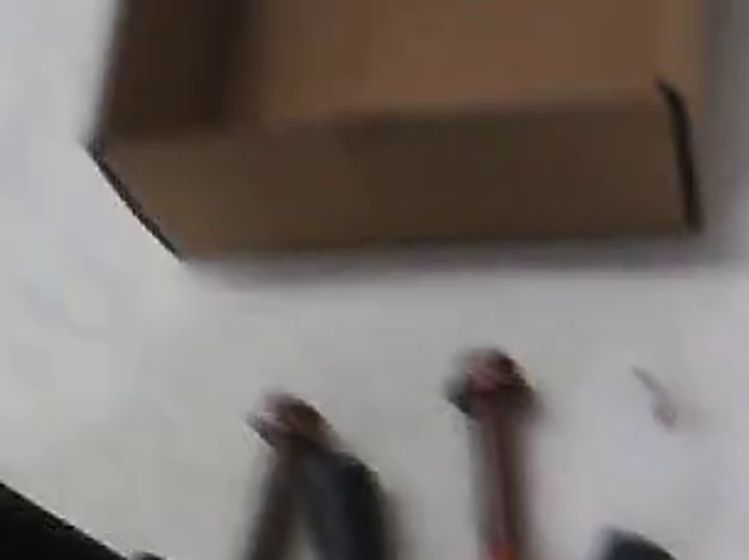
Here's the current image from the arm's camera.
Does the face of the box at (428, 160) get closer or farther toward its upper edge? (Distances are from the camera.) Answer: closer
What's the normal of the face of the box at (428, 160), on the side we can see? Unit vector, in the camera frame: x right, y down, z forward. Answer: [-0.10, 0.84, -0.54]
